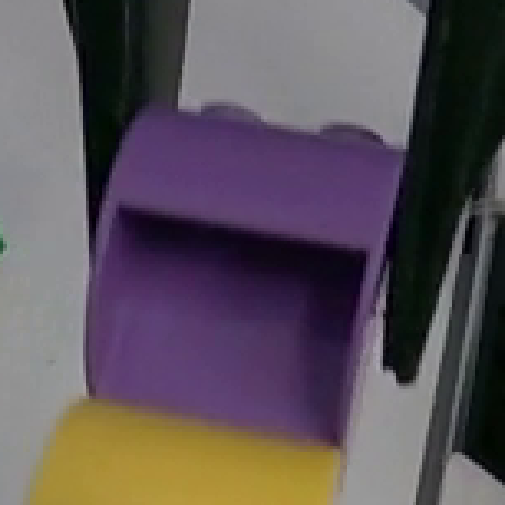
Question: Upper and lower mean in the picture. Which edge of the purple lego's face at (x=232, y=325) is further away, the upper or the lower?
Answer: upper

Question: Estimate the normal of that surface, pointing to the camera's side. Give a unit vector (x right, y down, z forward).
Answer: x=-0.04, y=-0.37, z=-0.93

